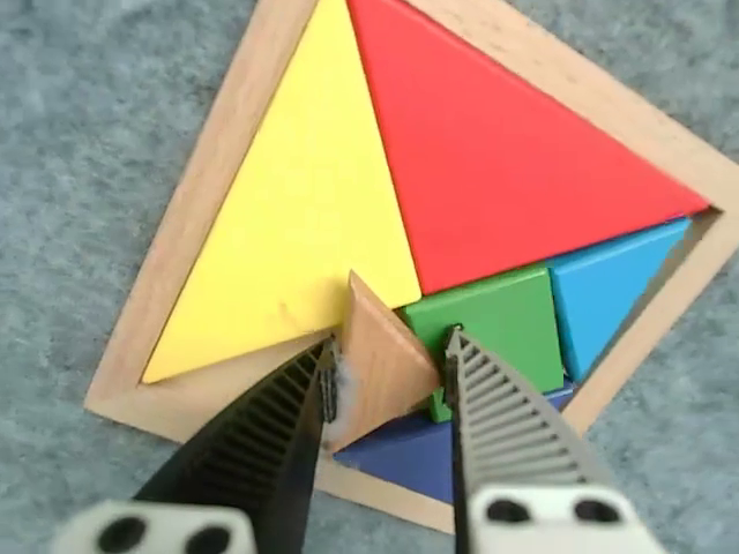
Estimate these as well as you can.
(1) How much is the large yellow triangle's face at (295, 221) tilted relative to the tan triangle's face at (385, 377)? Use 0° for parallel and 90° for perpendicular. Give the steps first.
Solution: Normal (right, down, forward): (0.09, 0.36, -0.93)
Other normal: (-0.06, 0.47, -0.88)
Result: 11°
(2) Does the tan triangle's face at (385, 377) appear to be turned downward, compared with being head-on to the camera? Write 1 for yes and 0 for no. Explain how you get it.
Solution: Normal (right, down, forward): (-0.06, 0.47, -0.88)
Result: 1
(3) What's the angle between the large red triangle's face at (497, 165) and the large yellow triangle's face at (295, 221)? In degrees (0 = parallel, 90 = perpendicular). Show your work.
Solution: Normal (right, down, forward): (0.10, 0.35, -0.93)
Other normal: (0.09, 0.36, -0.93)
Result: 1°
